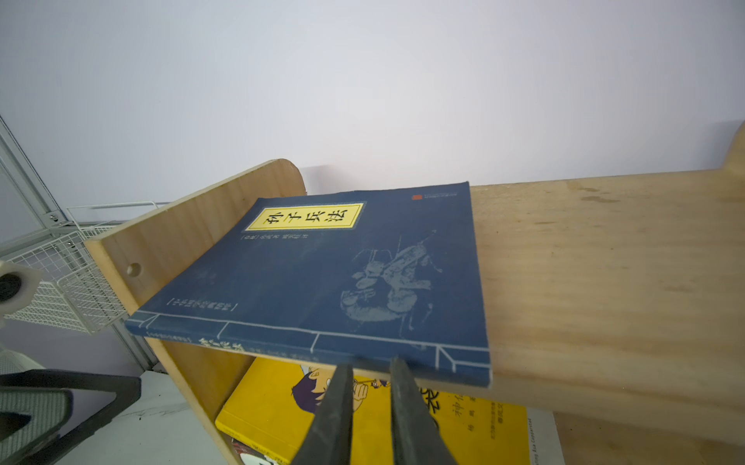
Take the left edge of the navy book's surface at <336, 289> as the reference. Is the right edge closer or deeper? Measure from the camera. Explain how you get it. Normal (right, down, forward): [-0.20, -0.82, -0.53]
Result: Closer.
